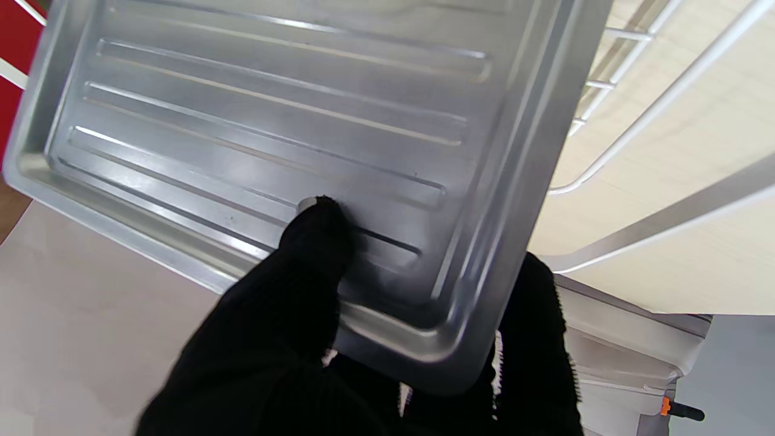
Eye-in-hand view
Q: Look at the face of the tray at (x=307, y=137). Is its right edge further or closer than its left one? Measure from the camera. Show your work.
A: Normal (right, down, forward): x=-0.25, y=0.00, z=-0.97
Result: Closer
